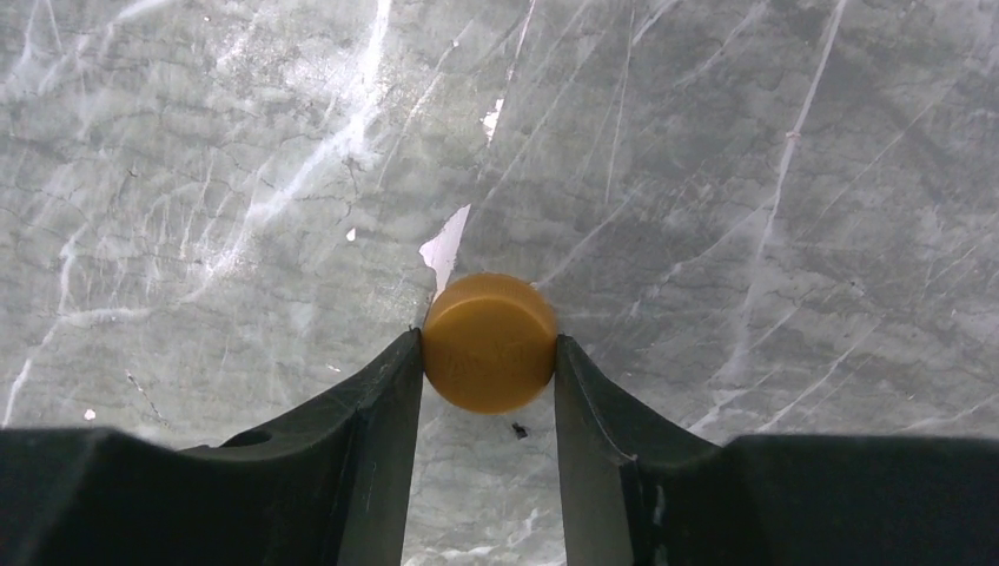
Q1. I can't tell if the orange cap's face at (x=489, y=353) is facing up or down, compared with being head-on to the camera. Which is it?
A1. down

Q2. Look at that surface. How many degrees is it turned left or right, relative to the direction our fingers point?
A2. 3 degrees left

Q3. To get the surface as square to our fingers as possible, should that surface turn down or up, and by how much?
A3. turn it 31 degrees down

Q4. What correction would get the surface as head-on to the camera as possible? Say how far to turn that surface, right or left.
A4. turn it 5 degrees right

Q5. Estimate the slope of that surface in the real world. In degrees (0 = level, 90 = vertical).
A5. 2 degrees

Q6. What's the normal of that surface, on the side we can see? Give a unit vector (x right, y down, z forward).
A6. [-0.07, 0.32, -0.94]

